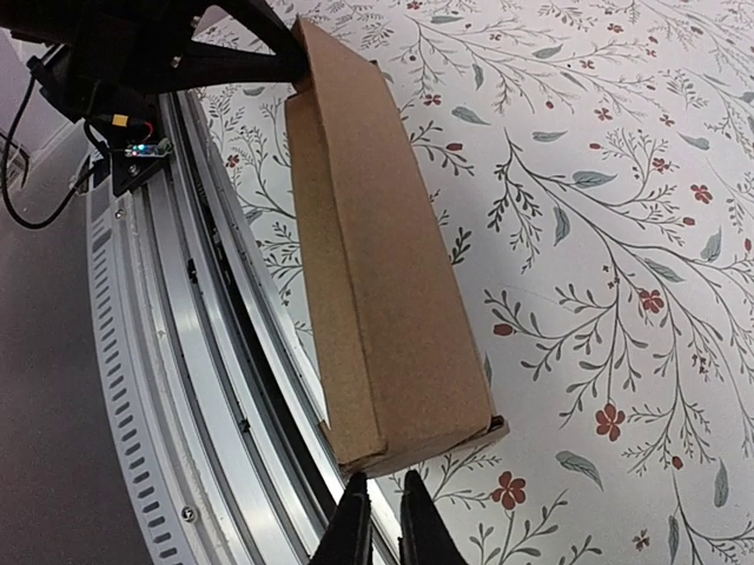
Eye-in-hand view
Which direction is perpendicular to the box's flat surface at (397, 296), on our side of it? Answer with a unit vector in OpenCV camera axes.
x=0.71, y=-0.38, z=-0.60
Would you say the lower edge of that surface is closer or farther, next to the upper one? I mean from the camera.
closer
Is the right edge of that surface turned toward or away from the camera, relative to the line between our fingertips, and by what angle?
46 degrees away
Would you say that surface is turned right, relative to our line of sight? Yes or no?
yes
